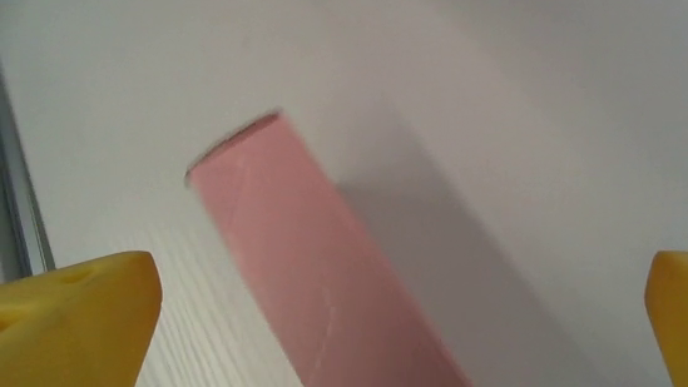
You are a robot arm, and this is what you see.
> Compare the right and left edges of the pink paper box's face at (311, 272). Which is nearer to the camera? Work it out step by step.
Normal (right, down, forward): (-0.19, -0.24, -0.95)
Result: the right edge
